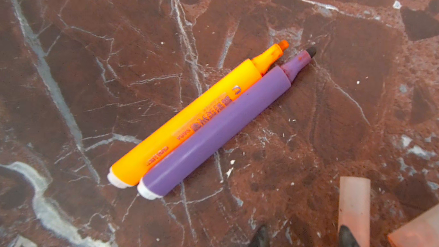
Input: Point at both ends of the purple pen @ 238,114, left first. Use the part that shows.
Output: 142,196 and 315,49
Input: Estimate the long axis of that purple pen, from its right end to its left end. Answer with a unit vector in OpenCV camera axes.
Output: (-0.76, 0.64, 0.15)
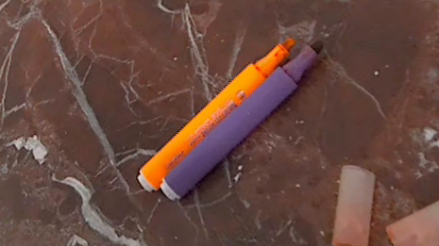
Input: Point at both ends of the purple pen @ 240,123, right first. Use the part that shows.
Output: 317,50 and 165,194
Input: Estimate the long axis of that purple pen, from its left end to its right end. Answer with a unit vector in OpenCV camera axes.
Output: (0.73, -0.67, -0.13)
